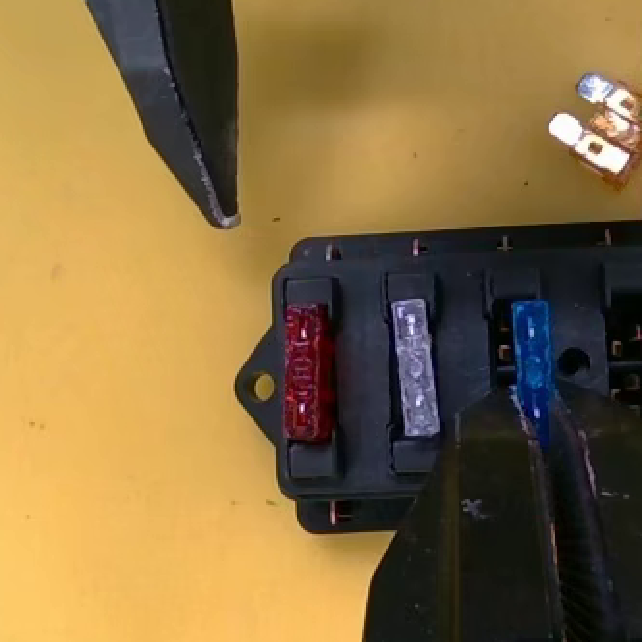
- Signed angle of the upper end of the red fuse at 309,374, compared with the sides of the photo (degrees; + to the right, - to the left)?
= 0
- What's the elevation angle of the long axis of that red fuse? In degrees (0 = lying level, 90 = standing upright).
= 1 degree.
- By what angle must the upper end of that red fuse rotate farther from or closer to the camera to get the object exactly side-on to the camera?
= Turn it closer to the camera by 7 degrees.
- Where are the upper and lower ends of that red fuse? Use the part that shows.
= 308,303 and 309,445
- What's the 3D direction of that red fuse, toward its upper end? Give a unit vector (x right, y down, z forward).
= x=0.00, y=-0.98, z=0.19
